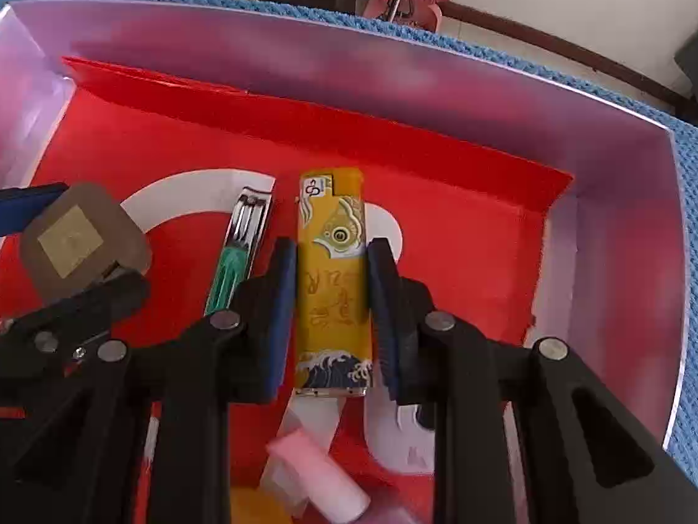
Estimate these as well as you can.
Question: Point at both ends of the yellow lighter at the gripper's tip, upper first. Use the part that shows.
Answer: [331, 167] and [334, 397]

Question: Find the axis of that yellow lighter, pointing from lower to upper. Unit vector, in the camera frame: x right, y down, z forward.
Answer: x=-0.03, y=-0.97, z=0.26

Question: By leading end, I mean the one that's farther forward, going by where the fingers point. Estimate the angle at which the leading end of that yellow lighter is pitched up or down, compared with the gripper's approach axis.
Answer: 44 degrees up.

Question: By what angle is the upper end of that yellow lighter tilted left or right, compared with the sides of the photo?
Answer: 1 degree left.

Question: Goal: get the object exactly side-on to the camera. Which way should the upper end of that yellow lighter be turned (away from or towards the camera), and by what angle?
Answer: Turn it 13 degrees towards the camera.

